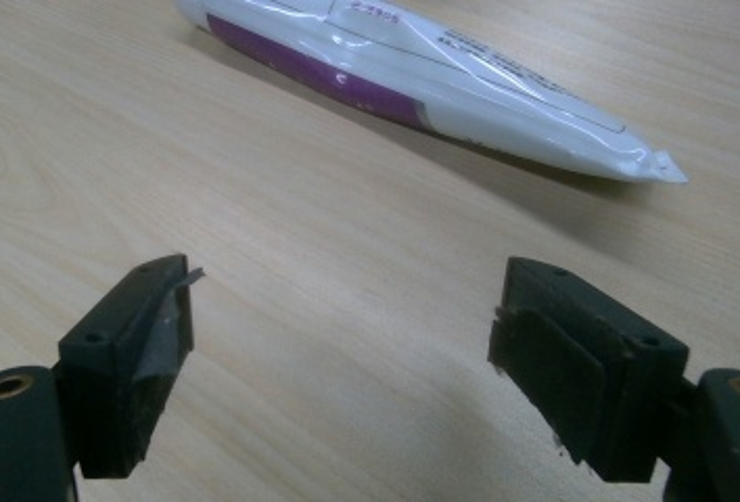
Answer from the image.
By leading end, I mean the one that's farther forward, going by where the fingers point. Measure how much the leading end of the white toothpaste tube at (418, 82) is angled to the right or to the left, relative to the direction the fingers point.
55° to the left

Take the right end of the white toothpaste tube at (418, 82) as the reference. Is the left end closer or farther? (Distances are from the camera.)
farther

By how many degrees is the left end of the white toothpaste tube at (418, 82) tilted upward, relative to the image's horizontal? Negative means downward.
18

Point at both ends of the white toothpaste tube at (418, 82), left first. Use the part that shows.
(176, 4) and (692, 171)

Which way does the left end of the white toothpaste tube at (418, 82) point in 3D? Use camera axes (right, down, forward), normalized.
(-0.84, -0.45, 0.30)

